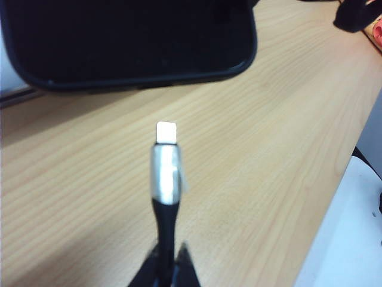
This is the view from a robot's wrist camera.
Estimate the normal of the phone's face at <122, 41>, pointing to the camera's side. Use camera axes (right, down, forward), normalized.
[0.41, 0.00, -0.91]
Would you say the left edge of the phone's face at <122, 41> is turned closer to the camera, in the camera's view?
yes
